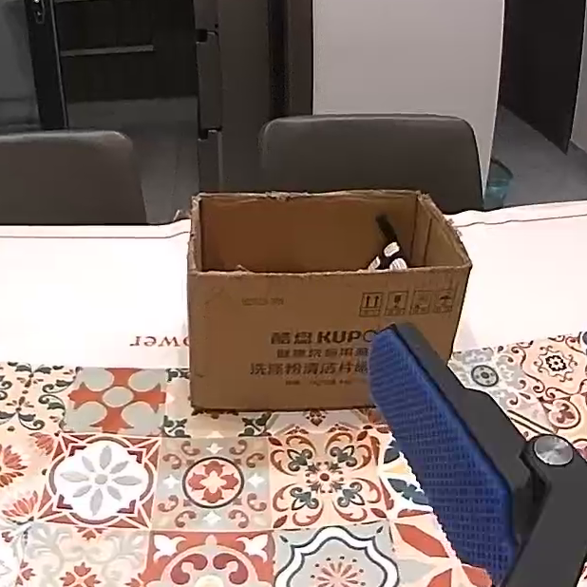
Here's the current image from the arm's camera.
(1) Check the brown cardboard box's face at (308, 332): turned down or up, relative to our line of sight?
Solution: down
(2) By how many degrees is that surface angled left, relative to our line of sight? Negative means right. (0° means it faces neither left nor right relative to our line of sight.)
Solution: -7
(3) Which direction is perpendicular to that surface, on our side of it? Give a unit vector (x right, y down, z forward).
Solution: [0.08, 0.58, -0.81]
